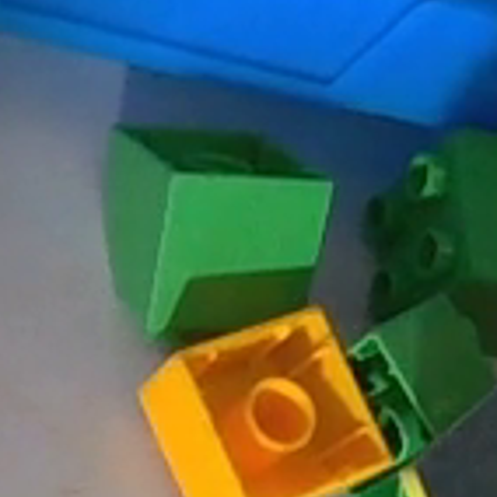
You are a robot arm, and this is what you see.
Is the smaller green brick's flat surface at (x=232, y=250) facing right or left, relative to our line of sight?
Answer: right
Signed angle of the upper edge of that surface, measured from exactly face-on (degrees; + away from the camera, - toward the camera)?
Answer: -21
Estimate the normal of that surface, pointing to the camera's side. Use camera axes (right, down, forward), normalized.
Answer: [0.40, 0.33, -0.86]
